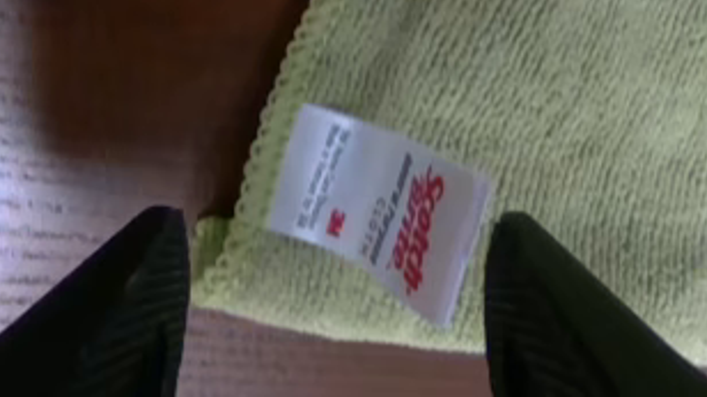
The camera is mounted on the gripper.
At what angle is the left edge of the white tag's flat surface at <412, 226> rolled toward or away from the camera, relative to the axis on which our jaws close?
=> 53 deg away from the camera
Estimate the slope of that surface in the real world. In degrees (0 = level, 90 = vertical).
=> 75 deg
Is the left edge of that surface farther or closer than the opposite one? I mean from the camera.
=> farther
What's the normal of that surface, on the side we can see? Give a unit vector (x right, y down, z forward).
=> x=-0.78, y=-0.11, z=-0.62
